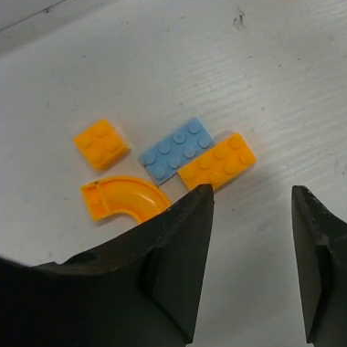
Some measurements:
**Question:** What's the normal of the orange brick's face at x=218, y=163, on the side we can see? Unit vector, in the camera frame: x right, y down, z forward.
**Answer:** x=-0.10, y=-0.01, z=-0.99

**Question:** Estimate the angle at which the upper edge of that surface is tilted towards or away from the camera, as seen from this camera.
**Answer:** 2° away.

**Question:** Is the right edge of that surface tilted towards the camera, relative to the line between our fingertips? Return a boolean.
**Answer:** False

